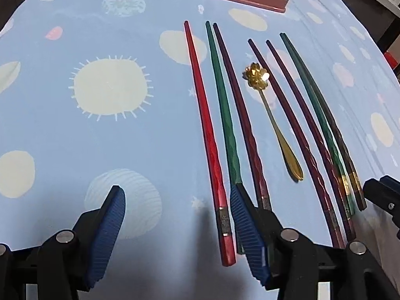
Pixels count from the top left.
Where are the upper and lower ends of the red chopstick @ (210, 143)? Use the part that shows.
(185, 21) and (229, 265)
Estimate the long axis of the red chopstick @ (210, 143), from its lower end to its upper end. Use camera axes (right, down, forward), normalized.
(-0.14, -0.90, 0.41)
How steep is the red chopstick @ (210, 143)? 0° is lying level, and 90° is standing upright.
1°
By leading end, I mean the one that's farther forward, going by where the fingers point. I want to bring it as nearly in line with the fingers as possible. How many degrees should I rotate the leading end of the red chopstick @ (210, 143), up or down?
turn it 44° down
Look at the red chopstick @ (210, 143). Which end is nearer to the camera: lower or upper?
lower
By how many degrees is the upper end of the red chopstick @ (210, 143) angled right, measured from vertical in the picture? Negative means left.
-10
